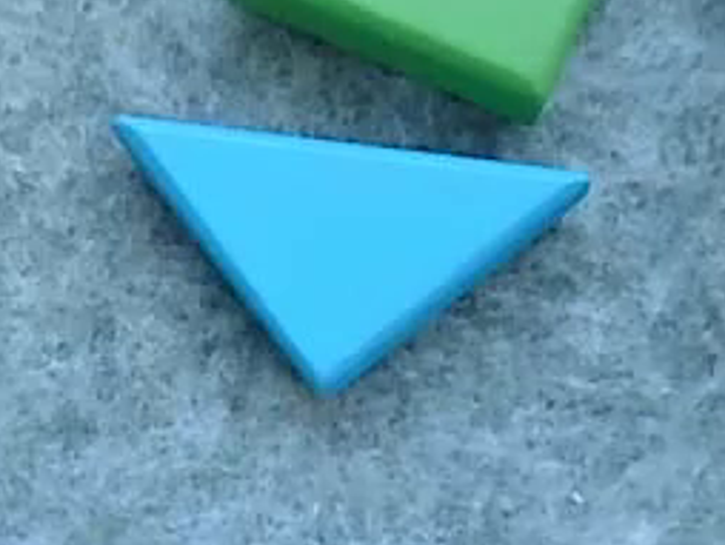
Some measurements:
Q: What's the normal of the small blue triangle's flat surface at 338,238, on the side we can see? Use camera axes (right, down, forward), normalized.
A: [0.02, -0.24, -0.97]
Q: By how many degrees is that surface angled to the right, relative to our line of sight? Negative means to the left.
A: 0
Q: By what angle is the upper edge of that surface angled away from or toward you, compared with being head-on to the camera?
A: 16° away from me
